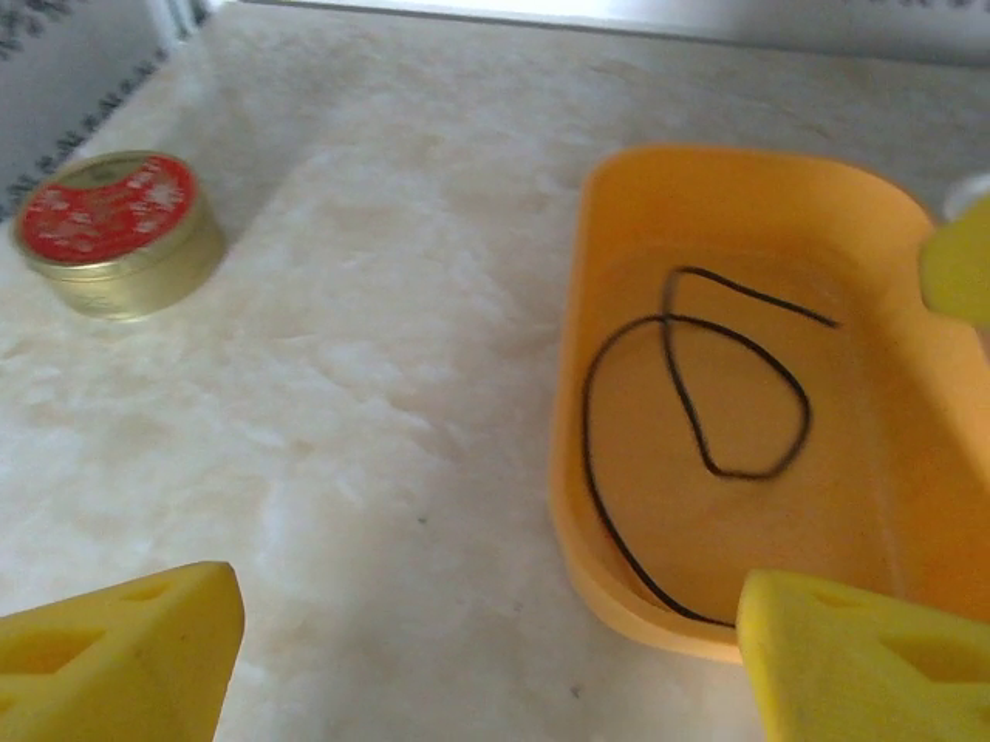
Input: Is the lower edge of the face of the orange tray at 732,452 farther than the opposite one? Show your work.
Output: Normal (right, down, forward): x=0.00, y=-0.59, z=-0.81
Result: no
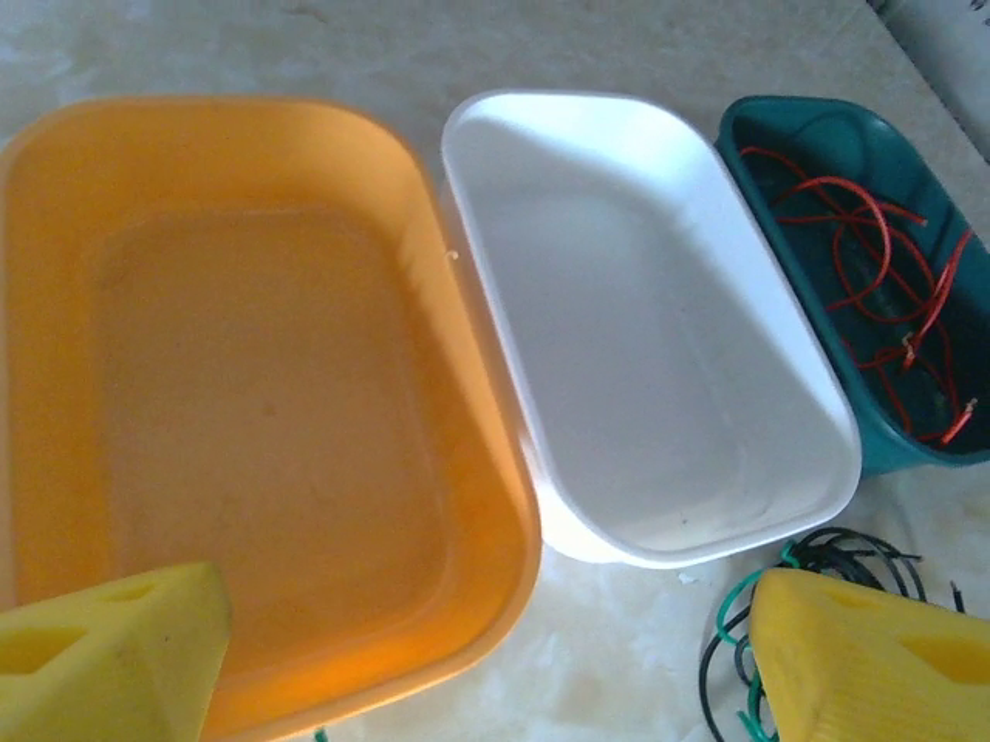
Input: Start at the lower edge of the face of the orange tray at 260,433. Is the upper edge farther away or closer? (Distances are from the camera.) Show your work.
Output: Normal (right, down, forward): x=0.29, y=-0.42, z=-0.86
Result: farther away
